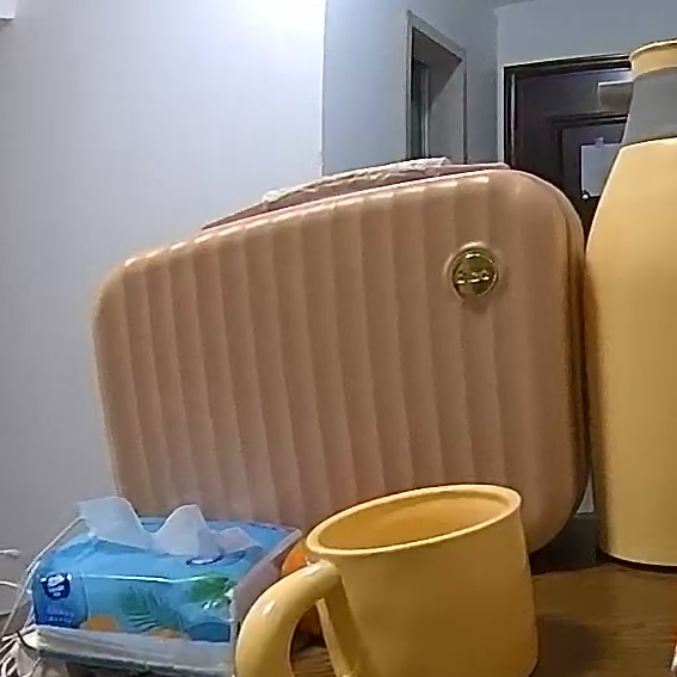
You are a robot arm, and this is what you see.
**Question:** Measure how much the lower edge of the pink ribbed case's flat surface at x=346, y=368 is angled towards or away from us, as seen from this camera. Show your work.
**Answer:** Normal (right, down, forward): (-0.35, 0.07, -0.93)
Result: Away by 6 degrees

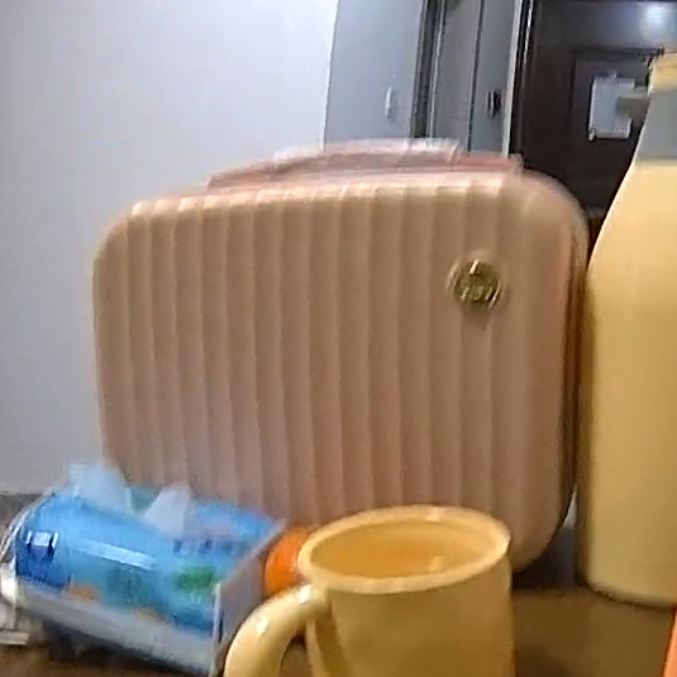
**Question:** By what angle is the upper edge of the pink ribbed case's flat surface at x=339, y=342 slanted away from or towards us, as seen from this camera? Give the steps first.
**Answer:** Normal (right, down, forward): (-0.34, 0.13, -0.93)
Result: Towards by 8 degrees

